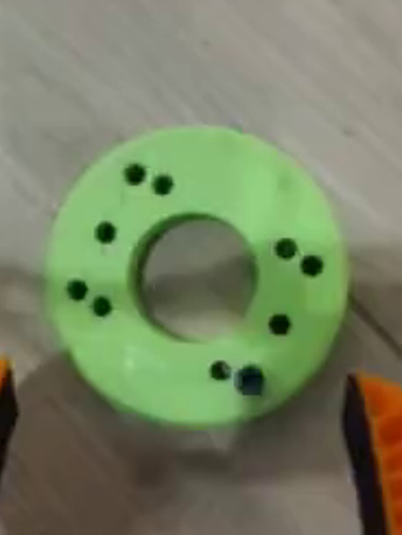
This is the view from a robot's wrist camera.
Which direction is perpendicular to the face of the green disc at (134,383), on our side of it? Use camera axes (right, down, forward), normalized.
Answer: [-0.06, -0.08, -0.99]
